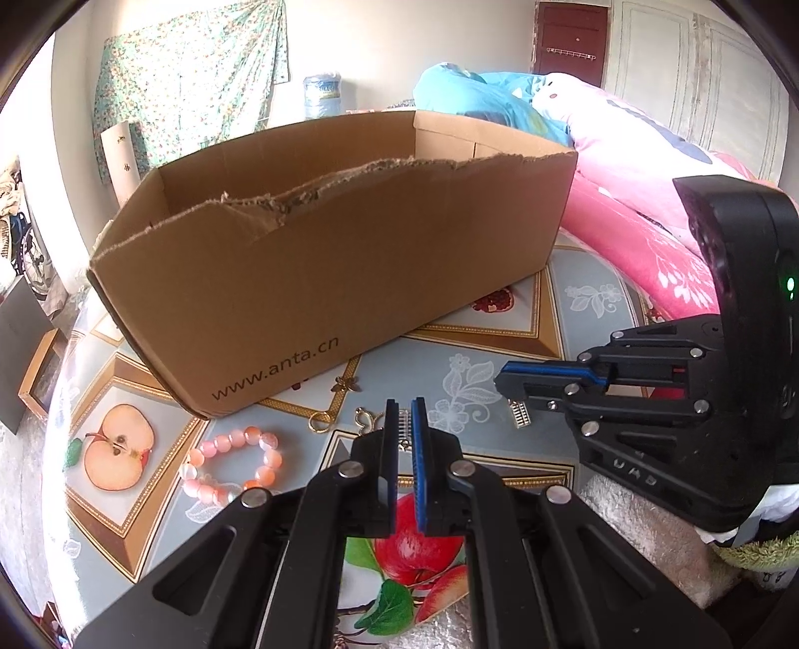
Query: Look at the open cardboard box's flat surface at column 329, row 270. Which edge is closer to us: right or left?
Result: Left.
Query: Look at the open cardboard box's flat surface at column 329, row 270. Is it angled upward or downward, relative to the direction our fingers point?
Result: Down.
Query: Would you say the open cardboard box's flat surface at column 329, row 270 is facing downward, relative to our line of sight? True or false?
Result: True.
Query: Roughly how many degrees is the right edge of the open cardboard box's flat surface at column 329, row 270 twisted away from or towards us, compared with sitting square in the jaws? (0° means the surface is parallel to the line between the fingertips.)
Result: 32° away.
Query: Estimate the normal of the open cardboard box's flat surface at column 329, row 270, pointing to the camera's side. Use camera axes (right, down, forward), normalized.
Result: x=0.53, y=0.62, z=-0.58
